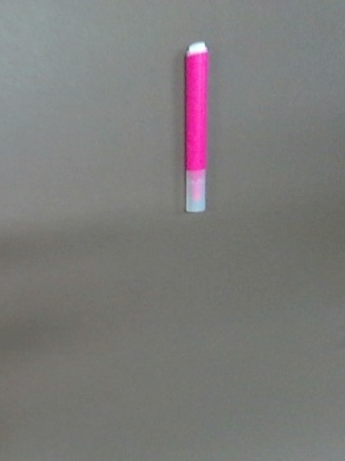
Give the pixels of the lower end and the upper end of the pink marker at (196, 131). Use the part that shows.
(195, 211) and (196, 42)
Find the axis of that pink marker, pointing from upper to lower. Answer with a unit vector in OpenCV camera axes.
[0.04, 0.96, 0.27]
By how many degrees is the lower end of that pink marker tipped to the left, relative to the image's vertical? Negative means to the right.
1
